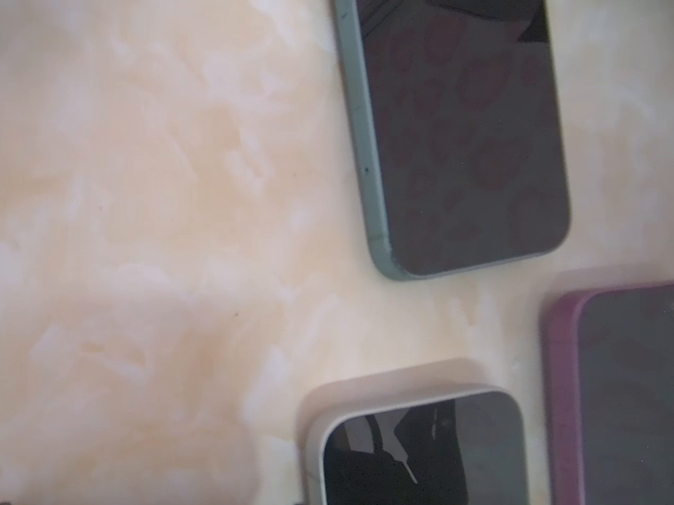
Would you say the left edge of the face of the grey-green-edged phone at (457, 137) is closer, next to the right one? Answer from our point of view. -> Yes
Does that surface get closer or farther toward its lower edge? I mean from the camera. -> Closer
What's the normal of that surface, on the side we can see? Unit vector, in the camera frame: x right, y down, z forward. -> x=0.58, y=-0.11, z=-0.81
